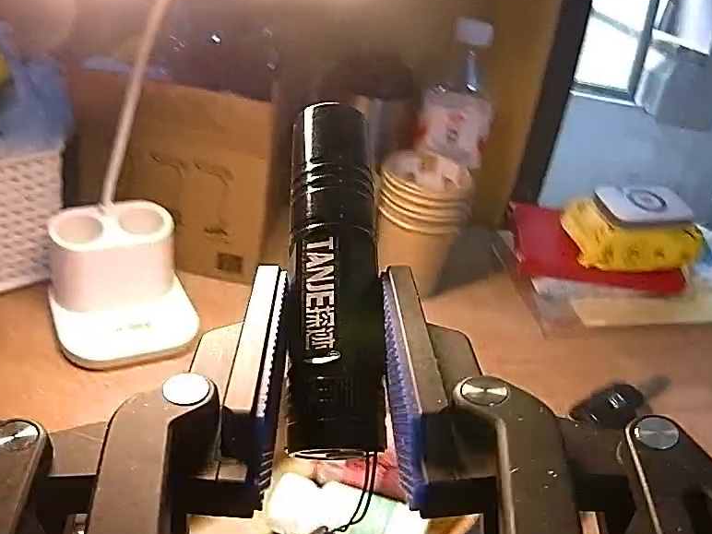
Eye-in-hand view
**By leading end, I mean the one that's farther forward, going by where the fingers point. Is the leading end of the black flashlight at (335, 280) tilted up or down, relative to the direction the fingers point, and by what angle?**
up by 42 deg

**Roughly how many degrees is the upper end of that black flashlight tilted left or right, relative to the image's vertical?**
right by 1 deg

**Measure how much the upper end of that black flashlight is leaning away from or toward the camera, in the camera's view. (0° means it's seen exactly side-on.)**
away from the camera by 20 deg

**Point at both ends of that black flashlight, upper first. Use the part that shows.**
(337, 103) and (332, 456)

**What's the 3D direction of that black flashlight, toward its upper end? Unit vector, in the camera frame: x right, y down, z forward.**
(0.00, -0.94, 0.34)

